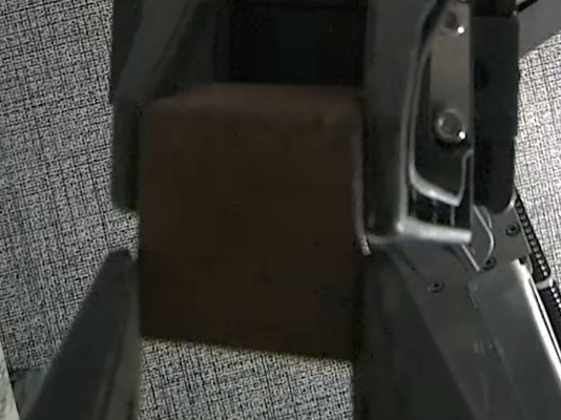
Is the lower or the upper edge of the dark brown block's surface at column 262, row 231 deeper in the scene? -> Lower.
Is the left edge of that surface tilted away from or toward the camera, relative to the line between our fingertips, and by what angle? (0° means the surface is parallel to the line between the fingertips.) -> Away by 9°.
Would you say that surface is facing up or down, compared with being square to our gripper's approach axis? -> Up.
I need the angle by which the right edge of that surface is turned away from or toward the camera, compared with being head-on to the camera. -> Toward by 7°.
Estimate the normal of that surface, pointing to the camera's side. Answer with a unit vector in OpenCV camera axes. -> (-0.10, 0.30, -0.95)
